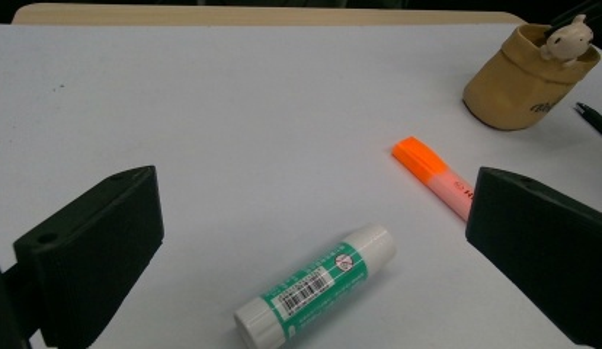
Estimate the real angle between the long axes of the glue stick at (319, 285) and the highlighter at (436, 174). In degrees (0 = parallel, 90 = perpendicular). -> 86 degrees
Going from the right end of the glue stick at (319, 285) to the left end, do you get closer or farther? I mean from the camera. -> closer
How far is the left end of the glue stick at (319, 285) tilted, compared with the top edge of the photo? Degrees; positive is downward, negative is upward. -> 35
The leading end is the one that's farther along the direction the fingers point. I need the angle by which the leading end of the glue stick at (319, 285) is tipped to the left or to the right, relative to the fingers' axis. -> 55 degrees right
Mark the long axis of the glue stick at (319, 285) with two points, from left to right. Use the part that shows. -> (243, 339) and (390, 235)
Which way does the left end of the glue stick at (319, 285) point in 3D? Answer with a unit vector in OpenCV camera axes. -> x=-0.78, y=0.37, z=-0.49
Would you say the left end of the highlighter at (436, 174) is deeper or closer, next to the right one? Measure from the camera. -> deeper
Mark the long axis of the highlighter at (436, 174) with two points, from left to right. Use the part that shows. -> (400, 140) and (476, 211)
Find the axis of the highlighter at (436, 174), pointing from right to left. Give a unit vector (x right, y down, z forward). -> x=-0.54, y=-0.69, z=0.47
